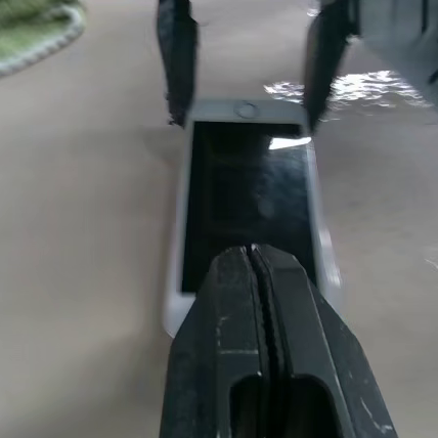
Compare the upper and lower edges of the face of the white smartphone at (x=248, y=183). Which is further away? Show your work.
Normal (right, down, forward): x=0.04, y=-0.62, z=-0.78
Result: the upper edge
